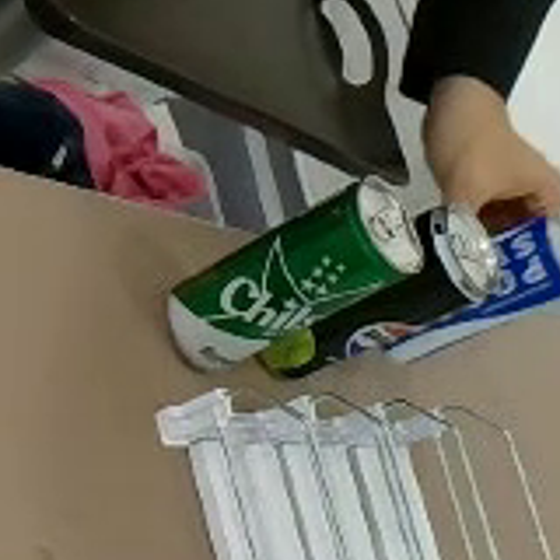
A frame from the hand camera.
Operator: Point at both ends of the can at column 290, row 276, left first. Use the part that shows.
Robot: column 176, row 343 and column 405, row 211
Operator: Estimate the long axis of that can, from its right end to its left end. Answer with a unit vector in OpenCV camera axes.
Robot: x=-0.76, y=0.44, z=0.48
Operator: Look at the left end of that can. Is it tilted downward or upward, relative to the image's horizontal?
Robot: Down.
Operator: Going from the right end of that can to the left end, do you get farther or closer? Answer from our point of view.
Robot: Farther.
